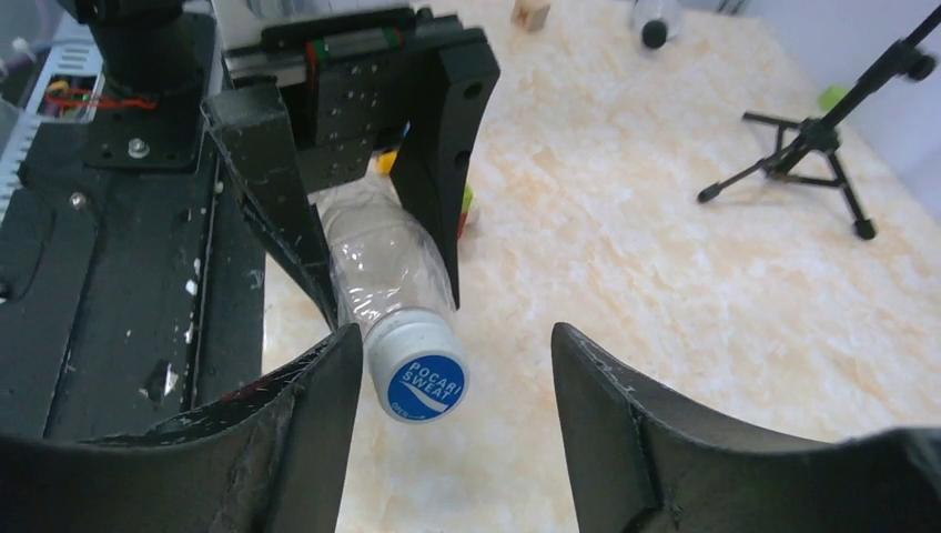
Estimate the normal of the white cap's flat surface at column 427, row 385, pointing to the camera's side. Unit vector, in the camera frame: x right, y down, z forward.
x=0.35, y=0.37, z=-0.86

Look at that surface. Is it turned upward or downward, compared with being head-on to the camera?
Down.

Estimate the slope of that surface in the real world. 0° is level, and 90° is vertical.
56°.

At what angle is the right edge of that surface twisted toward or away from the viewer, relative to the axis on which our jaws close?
20° away.

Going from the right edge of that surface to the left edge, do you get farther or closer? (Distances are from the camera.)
Closer.

